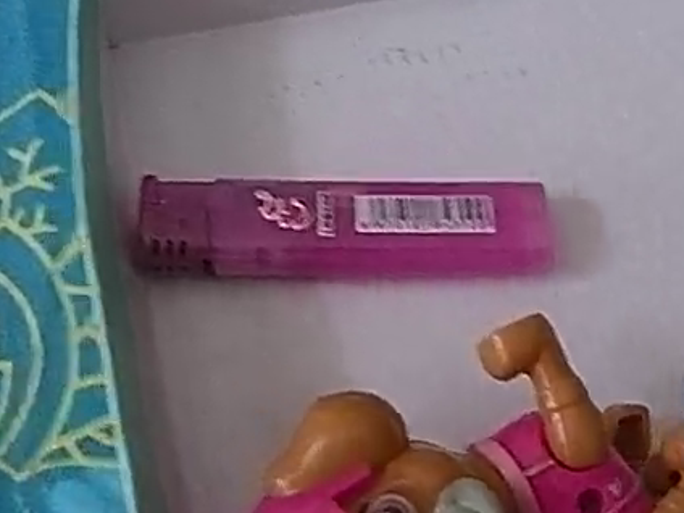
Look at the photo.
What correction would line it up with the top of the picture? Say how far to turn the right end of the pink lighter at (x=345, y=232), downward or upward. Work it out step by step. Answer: Ends: right (x=552, y=234); left (x=137, y=224)
Result: Turn it up by 1 degree
